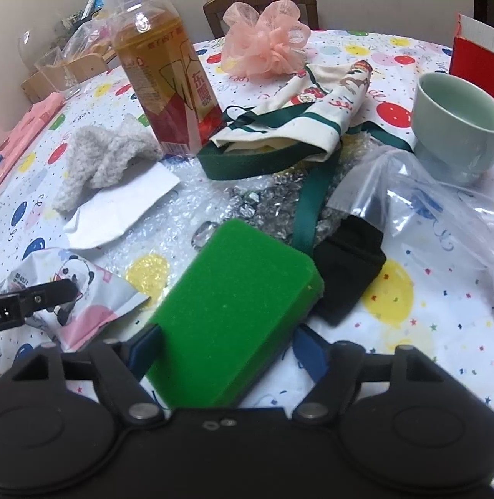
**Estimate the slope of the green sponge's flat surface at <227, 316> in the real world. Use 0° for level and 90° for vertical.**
7°.

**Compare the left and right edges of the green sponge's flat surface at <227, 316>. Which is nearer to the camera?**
The right edge.

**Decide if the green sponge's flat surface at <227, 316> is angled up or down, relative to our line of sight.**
Up.

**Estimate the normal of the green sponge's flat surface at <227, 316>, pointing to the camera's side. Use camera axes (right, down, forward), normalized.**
x=-0.30, y=-0.43, z=-0.85

